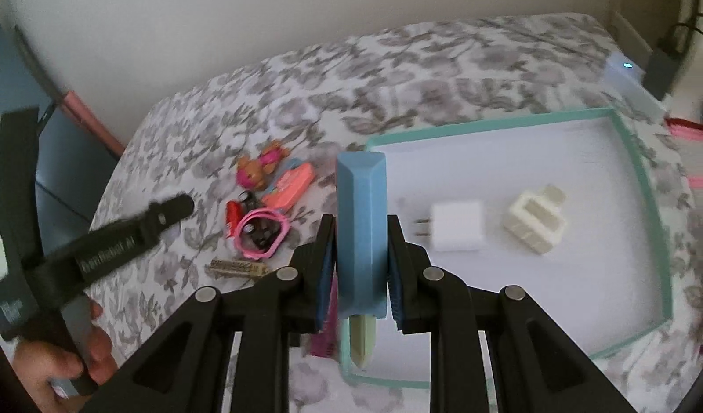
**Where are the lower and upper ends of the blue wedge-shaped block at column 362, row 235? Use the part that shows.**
column 362, row 318 and column 362, row 151

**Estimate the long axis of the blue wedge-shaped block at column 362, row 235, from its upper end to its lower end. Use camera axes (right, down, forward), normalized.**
[0.00, 1.00, 0.03]

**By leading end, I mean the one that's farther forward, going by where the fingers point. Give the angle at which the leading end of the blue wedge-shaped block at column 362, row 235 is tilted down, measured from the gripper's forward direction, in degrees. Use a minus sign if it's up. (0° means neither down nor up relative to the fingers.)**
-65

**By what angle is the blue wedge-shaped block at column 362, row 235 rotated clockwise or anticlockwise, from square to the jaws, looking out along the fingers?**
0 degrees

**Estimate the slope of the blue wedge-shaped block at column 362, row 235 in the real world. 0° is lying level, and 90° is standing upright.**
25 degrees

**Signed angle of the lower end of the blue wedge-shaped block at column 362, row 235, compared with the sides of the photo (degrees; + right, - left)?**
0

